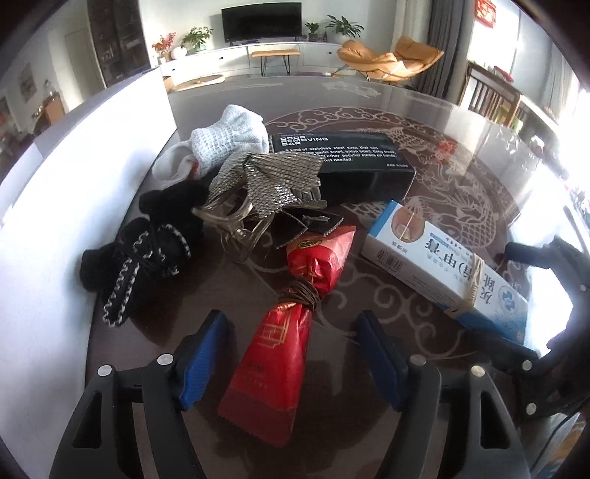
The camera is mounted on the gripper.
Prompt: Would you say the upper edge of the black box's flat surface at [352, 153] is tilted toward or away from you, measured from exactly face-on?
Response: away

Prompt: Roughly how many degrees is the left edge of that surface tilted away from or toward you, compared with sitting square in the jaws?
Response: away by 1°

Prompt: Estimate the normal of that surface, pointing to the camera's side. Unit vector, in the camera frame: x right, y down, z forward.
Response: x=0.01, y=-0.55, z=-0.83

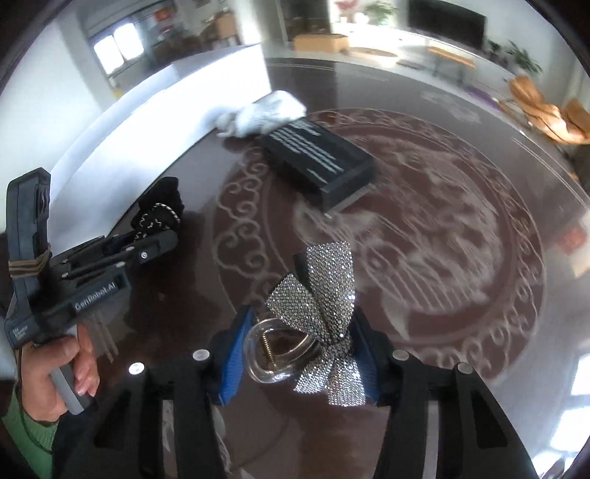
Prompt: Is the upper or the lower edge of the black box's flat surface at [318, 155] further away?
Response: upper

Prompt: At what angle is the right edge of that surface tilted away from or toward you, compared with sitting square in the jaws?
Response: toward by 9°

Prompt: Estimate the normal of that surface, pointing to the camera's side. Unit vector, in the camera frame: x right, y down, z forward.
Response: x=-0.17, y=-0.47, z=-0.86

